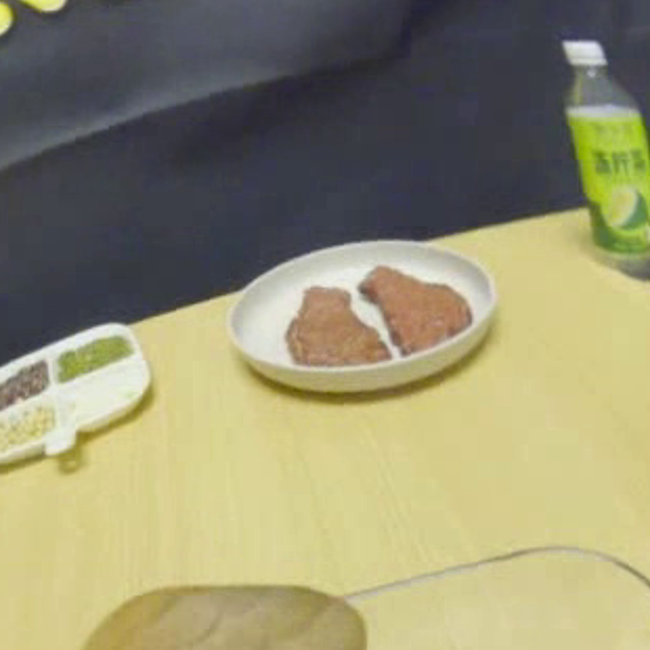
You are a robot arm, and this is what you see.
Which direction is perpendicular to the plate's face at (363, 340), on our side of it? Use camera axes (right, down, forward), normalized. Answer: [-0.24, -0.81, -0.53]
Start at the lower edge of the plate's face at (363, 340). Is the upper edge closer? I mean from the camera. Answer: no
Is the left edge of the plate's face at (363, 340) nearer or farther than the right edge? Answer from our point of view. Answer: farther
